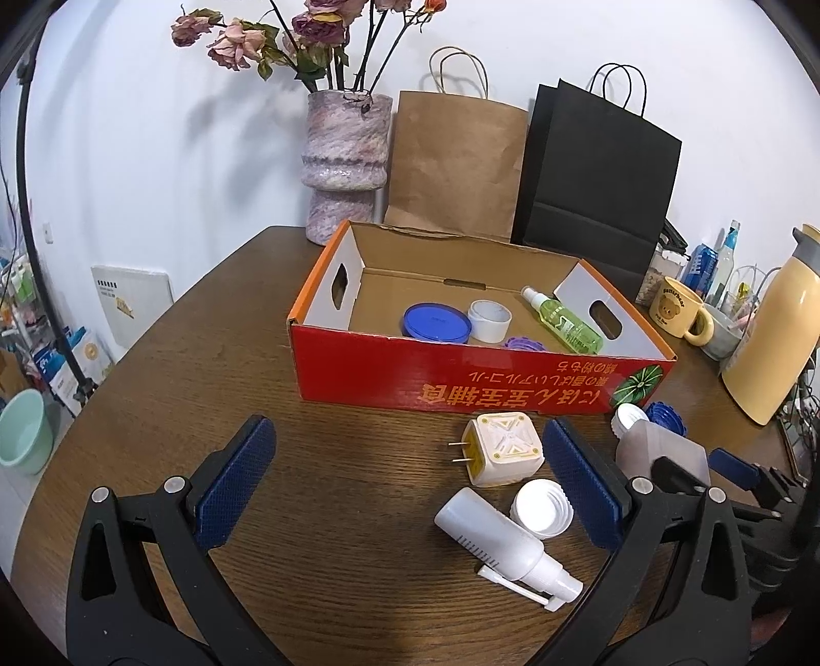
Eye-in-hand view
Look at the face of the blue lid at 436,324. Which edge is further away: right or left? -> Right.
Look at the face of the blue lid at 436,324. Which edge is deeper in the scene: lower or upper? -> Upper.
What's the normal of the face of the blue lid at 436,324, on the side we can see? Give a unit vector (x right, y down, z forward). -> x=0.11, y=-0.78, z=-0.61
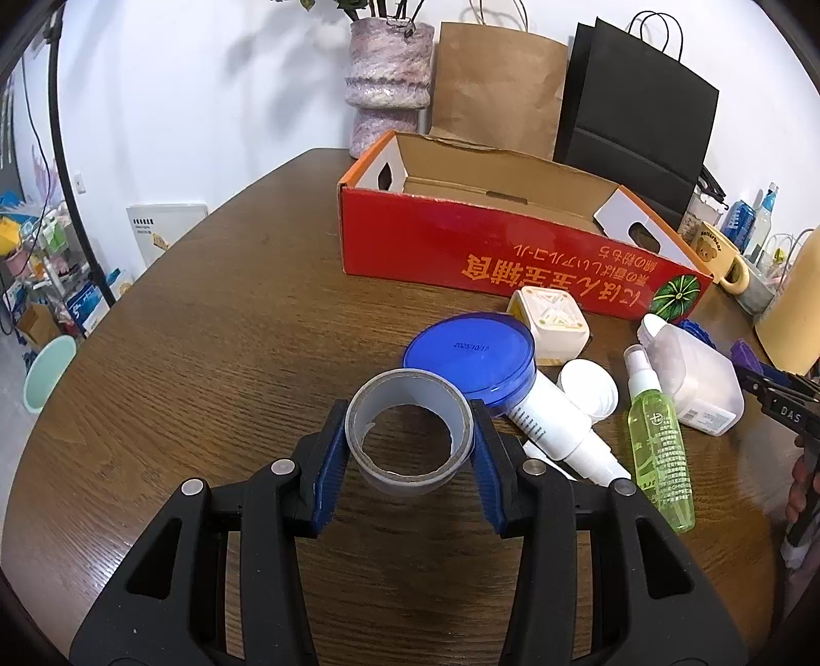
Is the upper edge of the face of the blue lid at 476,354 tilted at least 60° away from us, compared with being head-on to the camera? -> No.
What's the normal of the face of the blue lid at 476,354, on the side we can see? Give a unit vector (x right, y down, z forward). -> x=-0.22, y=-0.77, z=-0.60
